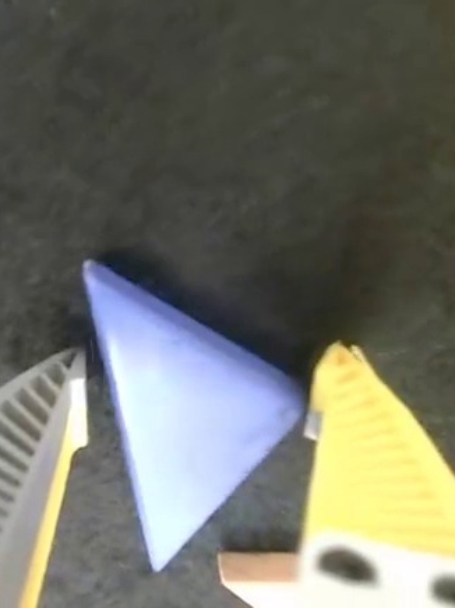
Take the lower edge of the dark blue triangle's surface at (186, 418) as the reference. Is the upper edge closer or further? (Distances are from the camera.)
Closer

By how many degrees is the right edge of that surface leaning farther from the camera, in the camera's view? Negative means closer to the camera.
5

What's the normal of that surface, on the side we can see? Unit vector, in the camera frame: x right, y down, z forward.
[0.13, 0.39, -0.91]

